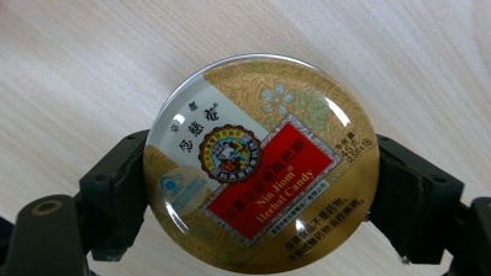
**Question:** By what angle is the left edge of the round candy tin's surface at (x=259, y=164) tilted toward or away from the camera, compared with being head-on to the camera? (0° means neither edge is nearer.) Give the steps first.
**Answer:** Normal (right, down, forward): x=0.05, y=0.28, z=-0.96
Result: 6 degrees toward the camera

